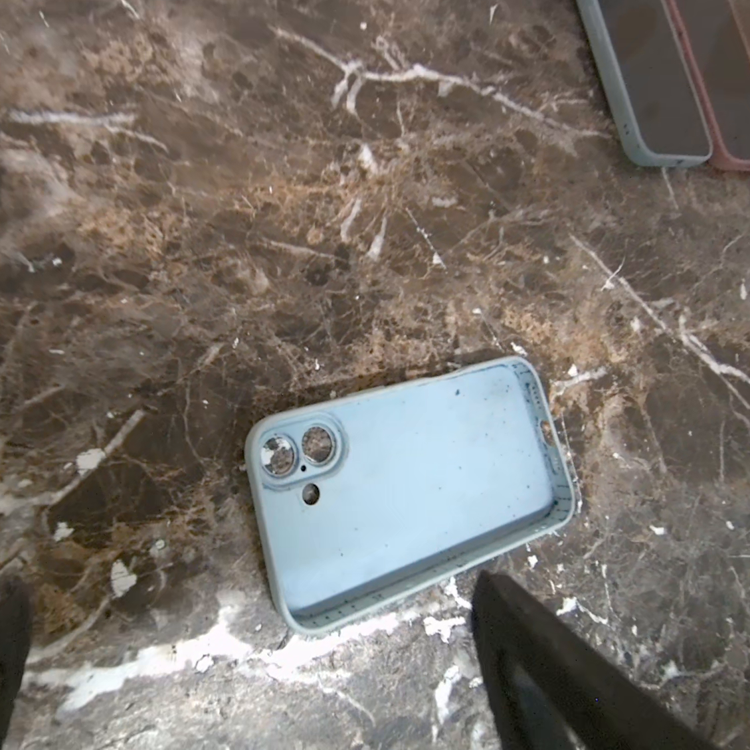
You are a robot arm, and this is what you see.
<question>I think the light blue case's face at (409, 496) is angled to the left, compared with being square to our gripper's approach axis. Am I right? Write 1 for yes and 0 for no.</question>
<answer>0</answer>
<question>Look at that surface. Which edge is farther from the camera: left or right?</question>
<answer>Right</answer>
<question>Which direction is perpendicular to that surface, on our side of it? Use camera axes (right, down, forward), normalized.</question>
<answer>[0.53, -0.17, -0.83]</answer>
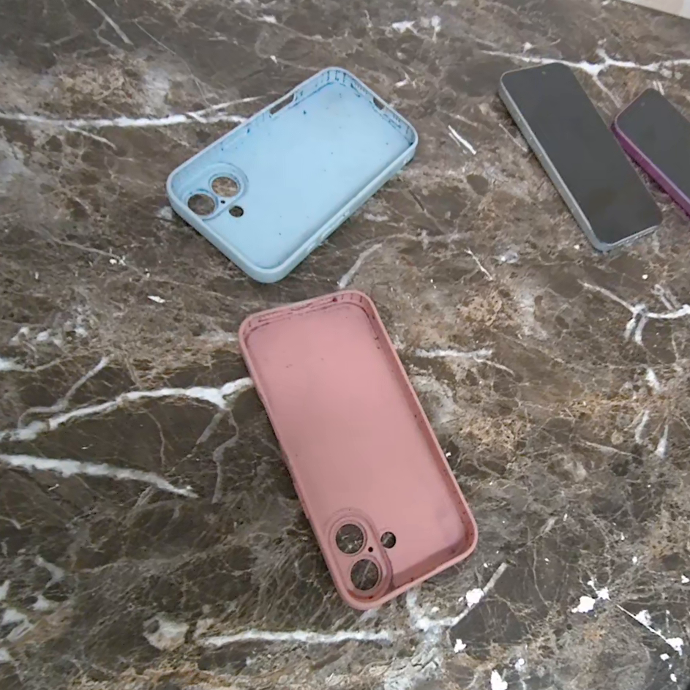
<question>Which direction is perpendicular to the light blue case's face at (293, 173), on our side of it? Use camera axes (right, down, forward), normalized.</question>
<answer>[0.11, -0.48, -0.87]</answer>
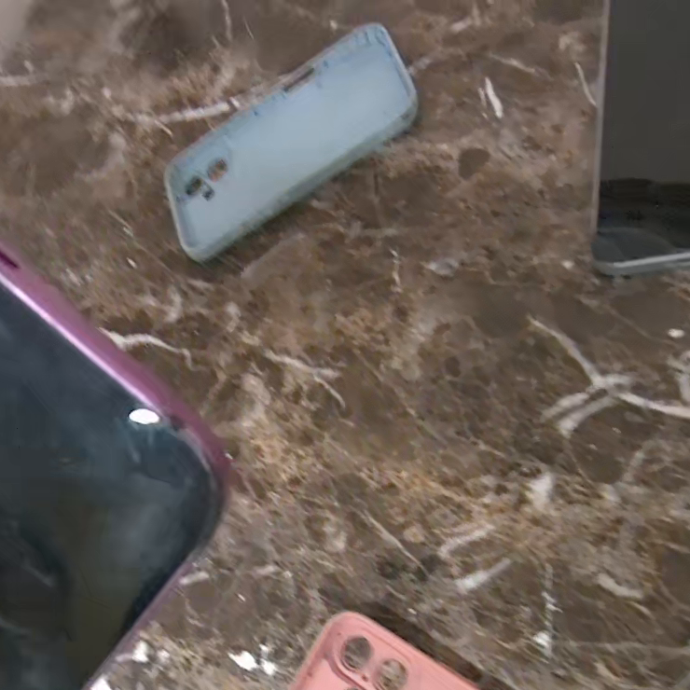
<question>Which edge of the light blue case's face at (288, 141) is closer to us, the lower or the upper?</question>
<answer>Lower</answer>
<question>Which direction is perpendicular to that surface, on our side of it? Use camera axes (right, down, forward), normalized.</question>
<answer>[-0.32, -0.51, -0.80]</answer>
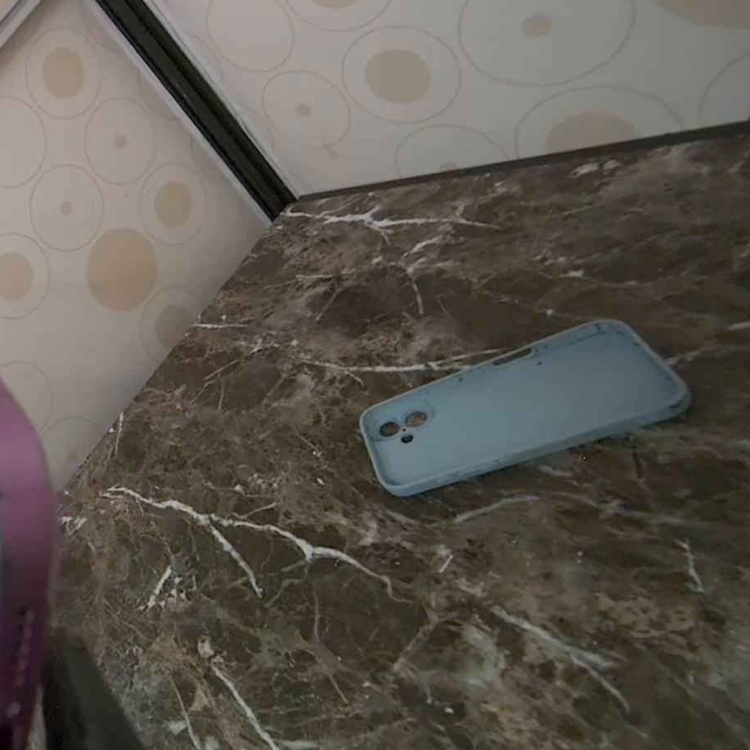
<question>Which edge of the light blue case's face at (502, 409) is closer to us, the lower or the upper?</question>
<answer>Lower</answer>
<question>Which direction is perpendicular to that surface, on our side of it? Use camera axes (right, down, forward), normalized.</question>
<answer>[-0.43, -0.63, -0.65]</answer>
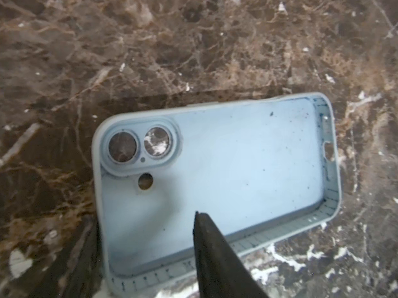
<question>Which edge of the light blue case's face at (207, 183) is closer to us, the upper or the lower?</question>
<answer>Upper</answer>
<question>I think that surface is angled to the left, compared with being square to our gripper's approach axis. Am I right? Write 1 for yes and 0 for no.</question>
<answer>0</answer>
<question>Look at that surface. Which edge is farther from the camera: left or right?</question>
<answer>Right</answer>
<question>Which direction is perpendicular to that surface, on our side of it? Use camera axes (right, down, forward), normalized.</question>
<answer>[0.51, 0.13, -0.85]</answer>
